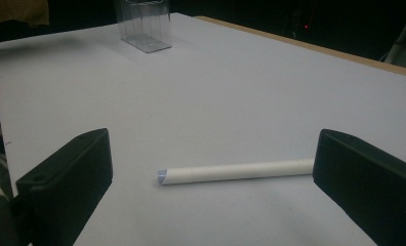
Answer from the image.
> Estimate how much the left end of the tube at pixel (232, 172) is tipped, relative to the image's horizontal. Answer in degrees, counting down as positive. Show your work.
Ends: left (158, 177); right (315, 166)
Result: 4
